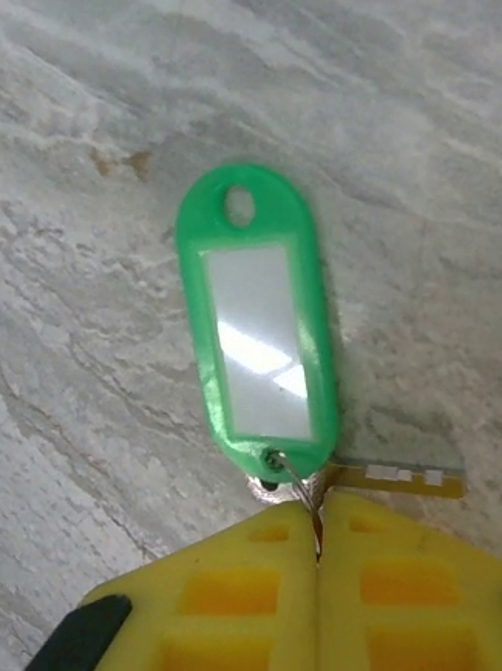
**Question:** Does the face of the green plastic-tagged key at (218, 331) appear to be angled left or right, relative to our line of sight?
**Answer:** Left

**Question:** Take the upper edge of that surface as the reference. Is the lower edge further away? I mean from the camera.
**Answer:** Yes

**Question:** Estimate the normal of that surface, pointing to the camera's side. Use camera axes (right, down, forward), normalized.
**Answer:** [-0.48, 0.32, -0.82]

